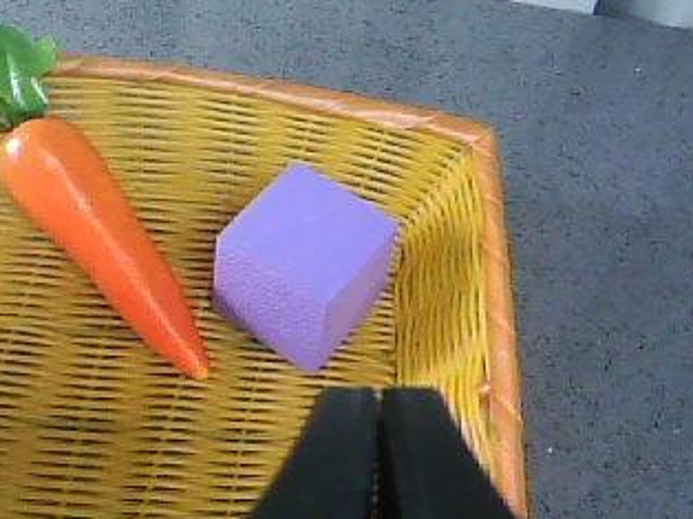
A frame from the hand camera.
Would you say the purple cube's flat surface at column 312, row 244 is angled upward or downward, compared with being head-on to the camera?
up
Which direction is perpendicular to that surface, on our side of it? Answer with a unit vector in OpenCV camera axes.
(0.15, -0.58, -0.80)
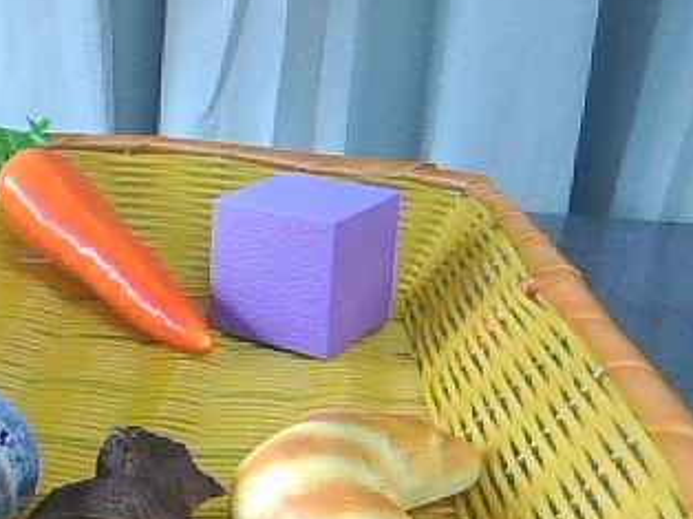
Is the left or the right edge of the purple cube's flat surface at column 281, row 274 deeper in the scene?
left
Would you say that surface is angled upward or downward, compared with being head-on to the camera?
down
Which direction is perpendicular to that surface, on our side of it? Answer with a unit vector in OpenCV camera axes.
(-0.41, 0.27, -0.87)
